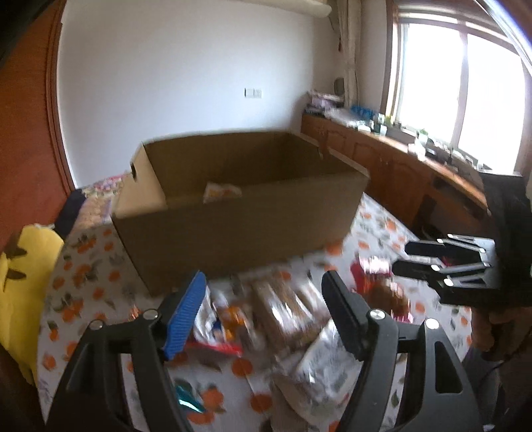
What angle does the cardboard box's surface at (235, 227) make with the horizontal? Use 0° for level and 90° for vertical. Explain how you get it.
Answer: Normal (right, down, forward): (0.41, 0.60, -0.69)
Up: (0.08, -0.81, -0.58)
Result: 87 degrees
